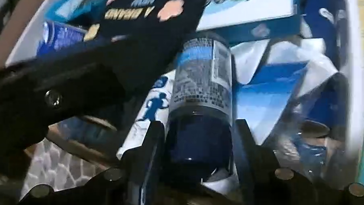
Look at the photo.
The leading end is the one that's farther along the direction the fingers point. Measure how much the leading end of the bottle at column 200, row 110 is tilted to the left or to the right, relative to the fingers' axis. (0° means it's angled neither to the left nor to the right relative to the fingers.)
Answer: 4° right
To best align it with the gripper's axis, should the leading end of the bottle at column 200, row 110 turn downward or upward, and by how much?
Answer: turn it 29° down
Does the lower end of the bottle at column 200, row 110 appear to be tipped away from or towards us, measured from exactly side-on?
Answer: towards
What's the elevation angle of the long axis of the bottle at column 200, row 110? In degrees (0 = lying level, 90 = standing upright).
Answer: 12°
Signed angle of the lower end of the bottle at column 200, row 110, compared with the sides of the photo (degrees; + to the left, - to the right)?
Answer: 3
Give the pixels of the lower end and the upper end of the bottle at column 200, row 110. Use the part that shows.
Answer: column 195, row 189 and column 205, row 31
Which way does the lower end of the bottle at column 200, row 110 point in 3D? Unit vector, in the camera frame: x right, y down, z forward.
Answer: x=-0.10, y=0.80, z=-0.59
